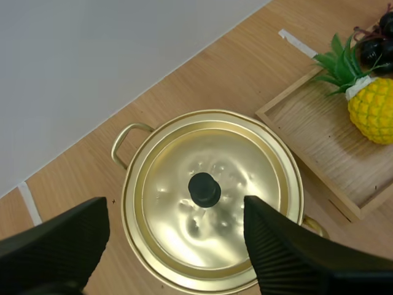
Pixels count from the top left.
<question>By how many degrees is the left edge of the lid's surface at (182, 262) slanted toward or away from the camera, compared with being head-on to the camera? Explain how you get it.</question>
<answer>Normal (right, down, forward): x=-0.23, y=-0.33, z=-0.92
Result: 16 degrees away.</answer>
